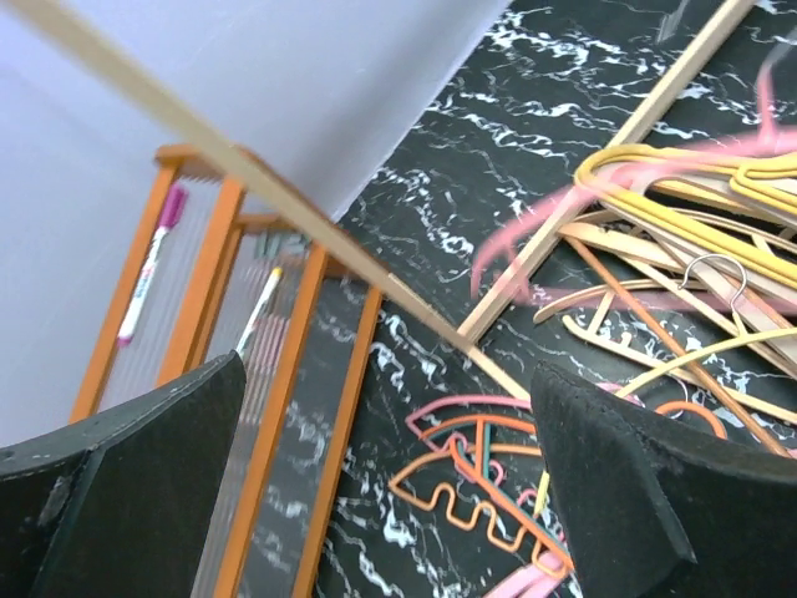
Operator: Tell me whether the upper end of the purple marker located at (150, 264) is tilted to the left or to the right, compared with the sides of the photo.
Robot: right
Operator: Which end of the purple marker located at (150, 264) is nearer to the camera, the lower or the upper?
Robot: lower
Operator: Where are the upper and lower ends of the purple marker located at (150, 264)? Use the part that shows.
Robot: (179, 185) and (121, 346)
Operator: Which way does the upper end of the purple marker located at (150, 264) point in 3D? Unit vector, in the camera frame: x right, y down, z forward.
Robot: [0.23, -0.95, 0.23]
